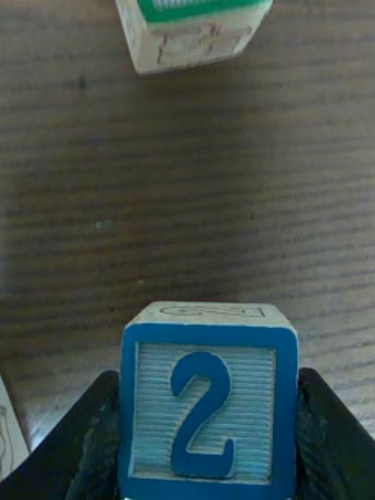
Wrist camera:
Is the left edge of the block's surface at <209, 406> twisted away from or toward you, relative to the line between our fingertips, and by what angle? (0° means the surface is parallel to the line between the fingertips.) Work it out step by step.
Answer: Normal (right, down, forward): x=-0.07, y=-0.01, z=-1.00
Line between the fingertips: x=1.00, y=0.01, z=-0.02
Result: Away by 3 degrees
